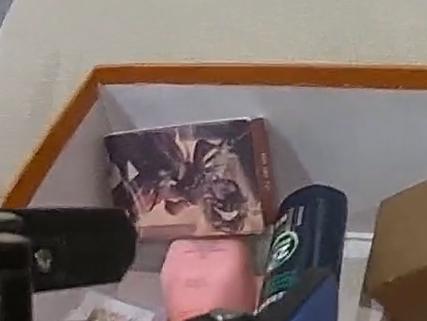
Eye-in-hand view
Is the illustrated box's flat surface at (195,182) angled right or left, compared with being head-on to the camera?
Left.

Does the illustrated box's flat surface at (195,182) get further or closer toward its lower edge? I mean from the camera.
Further.

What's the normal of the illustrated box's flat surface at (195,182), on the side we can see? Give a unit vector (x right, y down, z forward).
x=-0.40, y=0.11, z=-0.91

